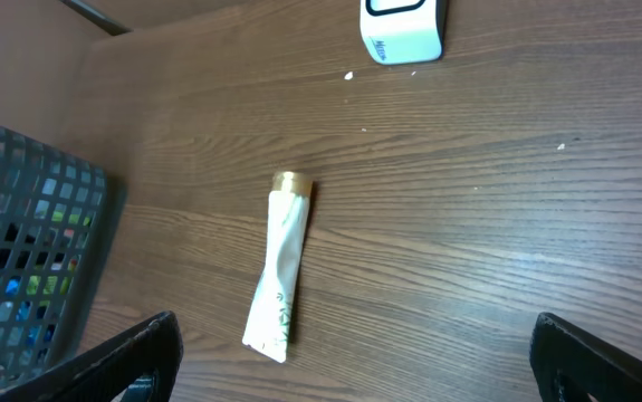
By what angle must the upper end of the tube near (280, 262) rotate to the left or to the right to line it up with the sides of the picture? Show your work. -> Ends: upper (296, 173); lower (261, 360)
Result: turn it 11° left
